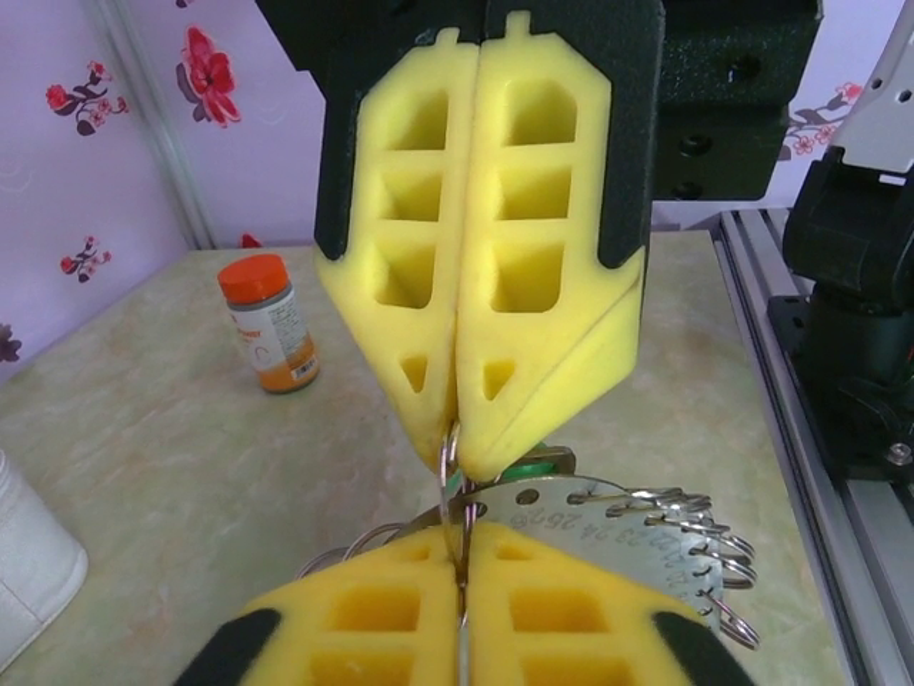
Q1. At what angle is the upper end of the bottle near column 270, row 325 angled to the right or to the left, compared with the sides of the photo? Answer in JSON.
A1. {"direction": "left", "degrees": 23}

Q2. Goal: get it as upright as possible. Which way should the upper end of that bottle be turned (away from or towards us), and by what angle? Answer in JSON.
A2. {"turn": "towards", "degrees": 3}

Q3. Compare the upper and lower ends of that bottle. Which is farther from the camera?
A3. The lower end

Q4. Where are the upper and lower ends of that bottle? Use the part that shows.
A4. column 242, row 258 and column 297, row 389

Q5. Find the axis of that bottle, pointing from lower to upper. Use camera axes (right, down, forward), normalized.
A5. [-0.19, -0.84, -0.51]

